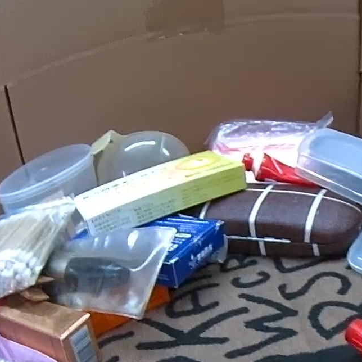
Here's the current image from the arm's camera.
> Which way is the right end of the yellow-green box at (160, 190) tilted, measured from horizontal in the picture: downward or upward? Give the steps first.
Ends: right (243, 164); left (78, 222)
Result: Up.
